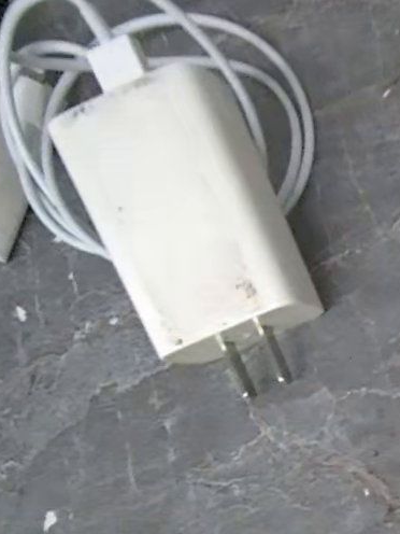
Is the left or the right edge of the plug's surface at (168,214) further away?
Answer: the left edge
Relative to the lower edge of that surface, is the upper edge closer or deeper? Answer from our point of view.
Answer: deeper
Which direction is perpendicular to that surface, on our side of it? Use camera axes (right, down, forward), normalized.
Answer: [-0.51, -0.18, -0.84]
